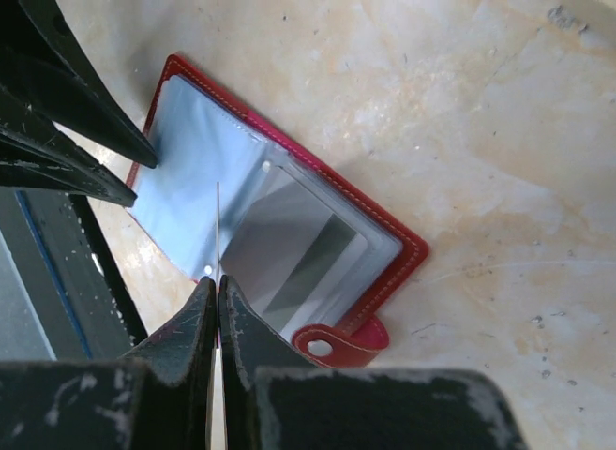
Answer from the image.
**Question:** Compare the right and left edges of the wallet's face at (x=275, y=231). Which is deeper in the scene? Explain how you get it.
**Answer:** Normal (right, down, forward): [-0.49, 0.18, -0.85]
Result: left

